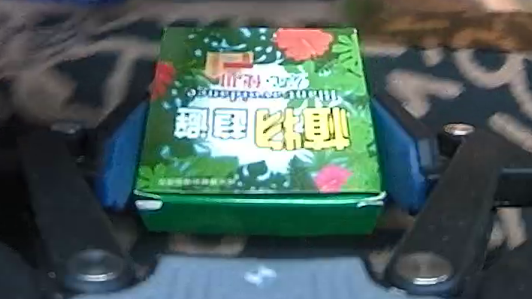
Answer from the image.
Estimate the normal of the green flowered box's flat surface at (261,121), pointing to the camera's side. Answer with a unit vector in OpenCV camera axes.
[0.00, -0.53, -0.85]
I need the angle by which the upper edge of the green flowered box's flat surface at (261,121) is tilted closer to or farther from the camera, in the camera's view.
Farther by 35°.
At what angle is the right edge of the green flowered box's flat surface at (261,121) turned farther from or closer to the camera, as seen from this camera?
Closer by 1°.
